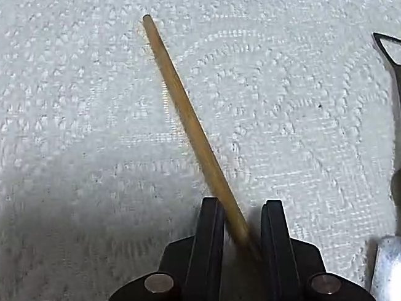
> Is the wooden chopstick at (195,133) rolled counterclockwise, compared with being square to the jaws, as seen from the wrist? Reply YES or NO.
YES
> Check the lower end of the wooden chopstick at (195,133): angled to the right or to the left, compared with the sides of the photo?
right
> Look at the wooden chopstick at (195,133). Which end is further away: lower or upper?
upper
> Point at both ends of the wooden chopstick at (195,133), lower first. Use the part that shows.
(249,249) and (144,15)
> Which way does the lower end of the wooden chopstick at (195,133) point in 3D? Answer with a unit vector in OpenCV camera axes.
[0.38, 0.84, -0.40]
